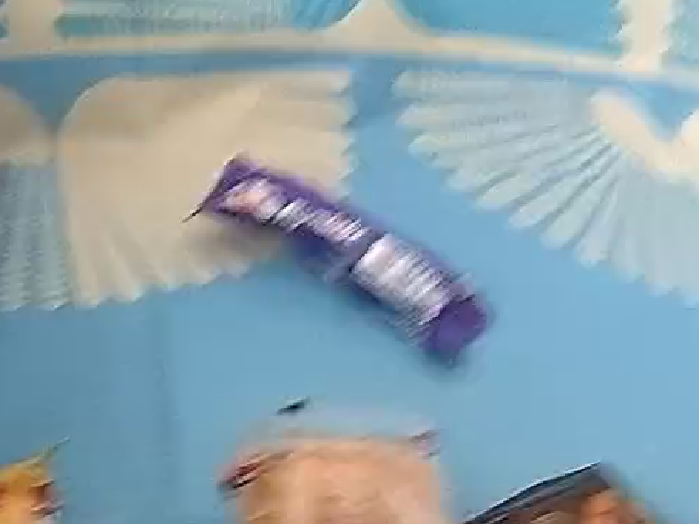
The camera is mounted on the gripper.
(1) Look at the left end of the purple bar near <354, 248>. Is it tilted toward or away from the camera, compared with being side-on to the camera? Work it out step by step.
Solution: Ends: left <224, 164>; right <479, 338>
Axis, right to left (right, down, forward): [-0.78, -0.53, 0.33]
Result: Away from the camera.
